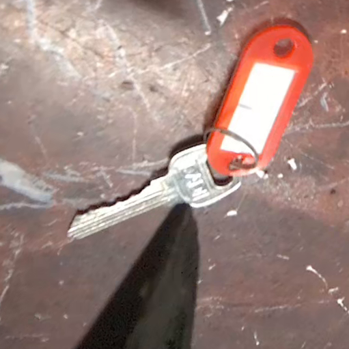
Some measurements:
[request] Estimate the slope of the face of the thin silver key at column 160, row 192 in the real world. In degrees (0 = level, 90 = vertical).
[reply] 1°
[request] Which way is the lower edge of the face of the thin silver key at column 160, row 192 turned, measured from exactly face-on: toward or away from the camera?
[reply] away from the camera
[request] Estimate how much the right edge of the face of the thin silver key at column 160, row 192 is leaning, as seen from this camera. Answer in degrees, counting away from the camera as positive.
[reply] 8
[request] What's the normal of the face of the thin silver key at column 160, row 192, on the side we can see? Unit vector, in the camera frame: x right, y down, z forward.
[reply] (0.11, 0.72, -0.68)
